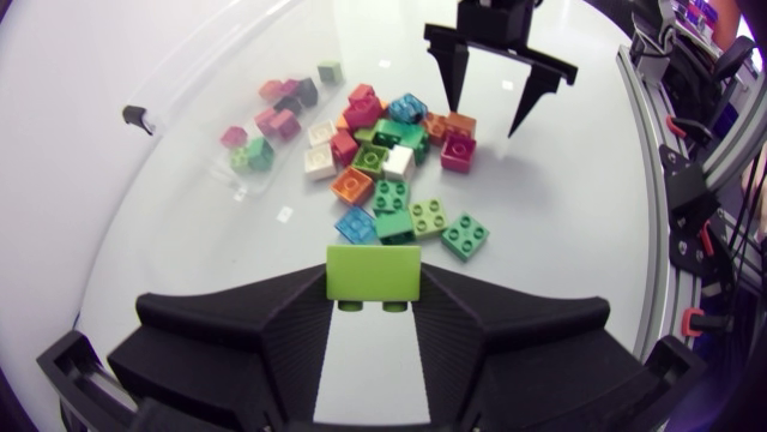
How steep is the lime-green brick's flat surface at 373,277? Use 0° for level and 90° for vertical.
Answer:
27 degrees.
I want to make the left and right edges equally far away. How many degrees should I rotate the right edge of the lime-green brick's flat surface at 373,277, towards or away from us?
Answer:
0 degrees.
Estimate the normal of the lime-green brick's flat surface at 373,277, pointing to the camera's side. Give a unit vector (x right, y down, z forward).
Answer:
(0.03, -0.01, -1.00)
